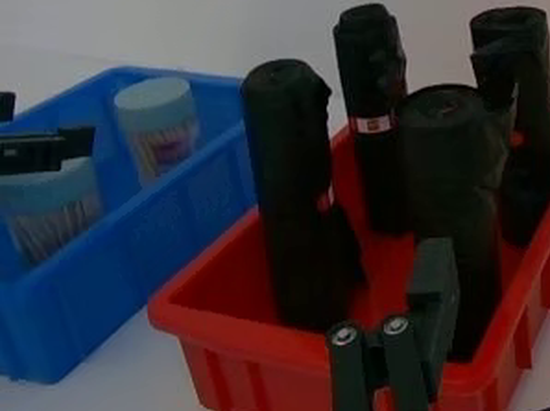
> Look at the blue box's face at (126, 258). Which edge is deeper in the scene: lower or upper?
Lower
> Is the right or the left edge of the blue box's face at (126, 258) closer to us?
Left
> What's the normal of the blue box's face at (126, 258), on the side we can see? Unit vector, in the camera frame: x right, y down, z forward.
[0.81, 0.24, -0.53]
